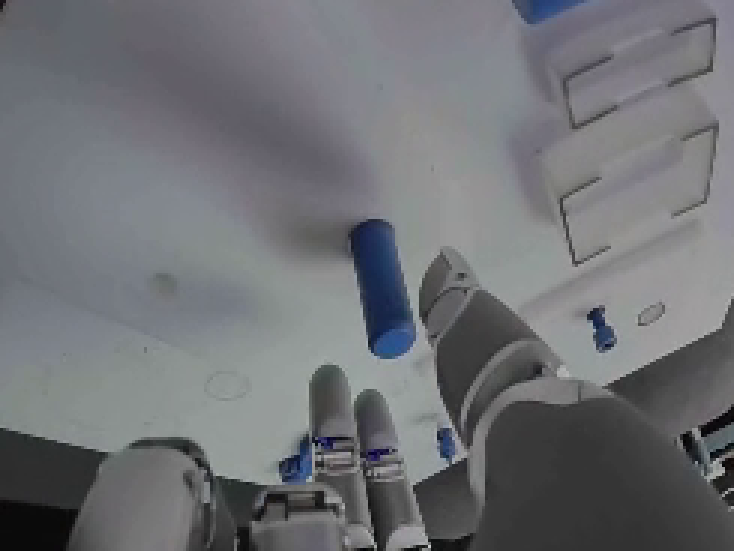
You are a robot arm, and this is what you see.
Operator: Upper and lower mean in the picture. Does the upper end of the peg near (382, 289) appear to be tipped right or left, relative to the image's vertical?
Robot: Left
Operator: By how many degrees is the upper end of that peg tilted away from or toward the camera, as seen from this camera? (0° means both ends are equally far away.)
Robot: 39 deg away from the camera
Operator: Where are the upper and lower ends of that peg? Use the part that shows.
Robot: (368, 219) and (397, 358)
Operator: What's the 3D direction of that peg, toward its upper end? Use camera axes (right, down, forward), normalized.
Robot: x=-0.18, y=-0.75, z=0.64
